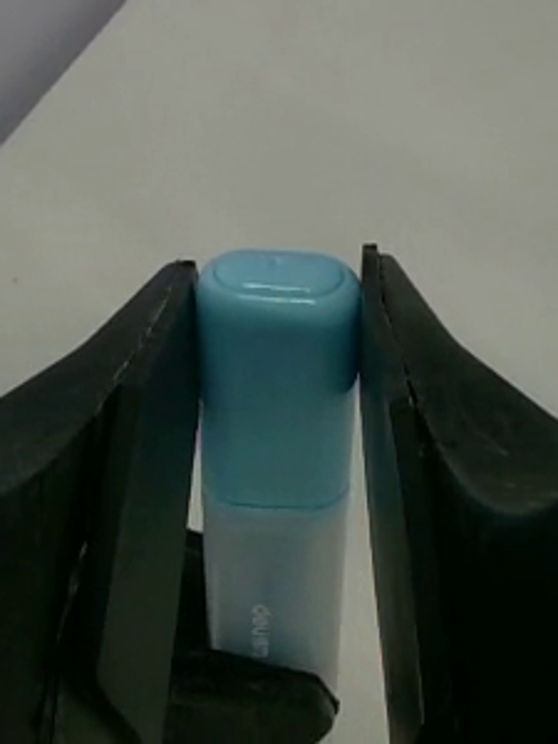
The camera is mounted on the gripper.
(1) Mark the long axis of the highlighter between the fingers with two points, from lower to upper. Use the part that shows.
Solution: (273, 689) and (278, 251)
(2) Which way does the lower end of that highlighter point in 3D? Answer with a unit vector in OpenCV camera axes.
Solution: x=-0.01, y=0.72, z=0.70
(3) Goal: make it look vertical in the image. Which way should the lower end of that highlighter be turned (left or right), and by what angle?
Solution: Turn it right by 1°.
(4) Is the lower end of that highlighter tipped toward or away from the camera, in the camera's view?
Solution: Away.
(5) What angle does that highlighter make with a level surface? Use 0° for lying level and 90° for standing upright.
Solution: 53°.
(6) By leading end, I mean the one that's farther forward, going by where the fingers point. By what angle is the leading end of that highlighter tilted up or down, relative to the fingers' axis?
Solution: Up by 72°.
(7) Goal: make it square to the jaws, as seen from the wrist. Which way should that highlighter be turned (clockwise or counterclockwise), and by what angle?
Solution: Turn it counterclockwise by 3°.
